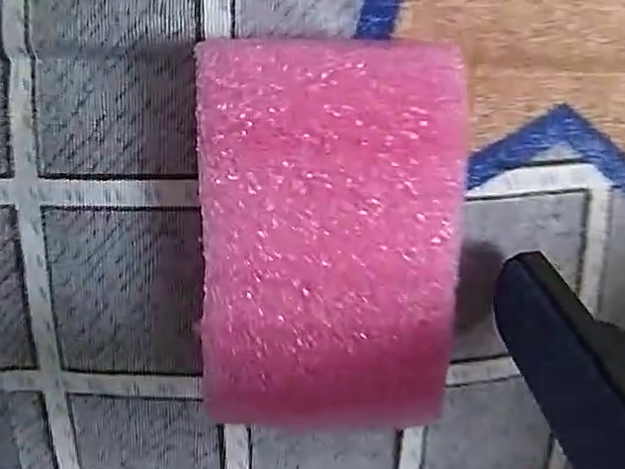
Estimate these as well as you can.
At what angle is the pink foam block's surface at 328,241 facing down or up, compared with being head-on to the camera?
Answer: 17° down
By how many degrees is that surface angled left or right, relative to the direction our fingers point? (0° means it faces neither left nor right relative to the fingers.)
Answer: 2° left
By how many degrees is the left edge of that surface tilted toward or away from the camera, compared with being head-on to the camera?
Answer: 7° toward
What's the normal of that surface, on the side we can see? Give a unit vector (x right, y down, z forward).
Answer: [0.09, 0.27, -0.96]
